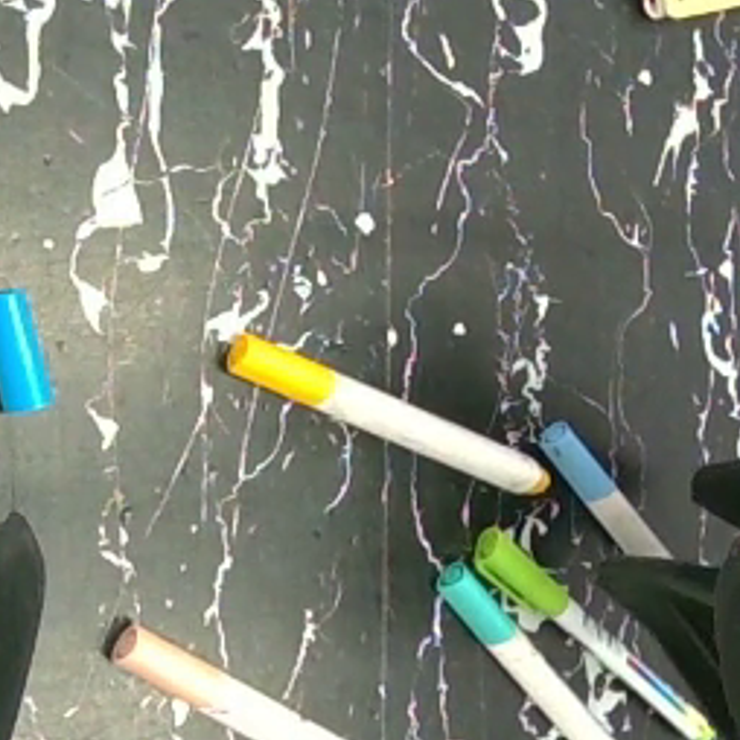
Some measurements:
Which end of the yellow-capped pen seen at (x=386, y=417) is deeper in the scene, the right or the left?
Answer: the right end
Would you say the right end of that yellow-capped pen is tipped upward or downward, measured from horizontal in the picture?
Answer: downward
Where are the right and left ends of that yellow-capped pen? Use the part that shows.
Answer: (x=549, y=487) and (x=224, y=347)
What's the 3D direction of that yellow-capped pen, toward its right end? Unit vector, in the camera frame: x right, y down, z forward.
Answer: x=0.77, y=0.35, z=0.53
